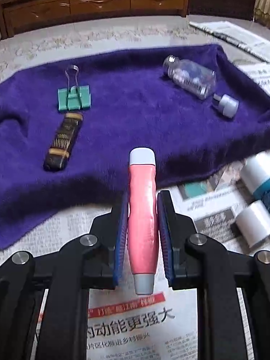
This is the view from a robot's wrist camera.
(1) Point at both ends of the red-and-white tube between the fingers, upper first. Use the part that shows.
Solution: 142,147 and 144,294
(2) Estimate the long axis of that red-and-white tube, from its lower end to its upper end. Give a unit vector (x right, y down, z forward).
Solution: [0.00, -0.90, 0.44]
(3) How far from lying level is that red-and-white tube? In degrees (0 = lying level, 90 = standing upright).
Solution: 6°
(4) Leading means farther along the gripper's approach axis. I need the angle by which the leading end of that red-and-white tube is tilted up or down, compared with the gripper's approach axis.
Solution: 39° up
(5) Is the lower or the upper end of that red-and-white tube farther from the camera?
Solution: The upper end
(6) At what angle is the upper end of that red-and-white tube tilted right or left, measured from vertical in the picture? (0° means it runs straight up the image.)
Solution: 1° left
